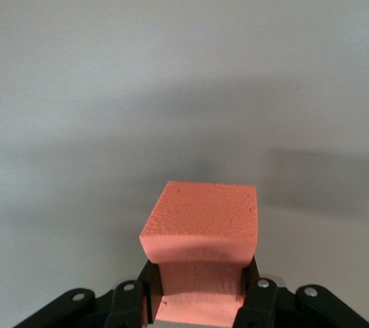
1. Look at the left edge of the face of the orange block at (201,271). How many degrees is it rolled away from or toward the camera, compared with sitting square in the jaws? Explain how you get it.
Normal (right, down, forward): [-0.21, 0.44, -0.87]
Line between the fingertips: [0.99, -0.01, -0.13]
Result: 6° away
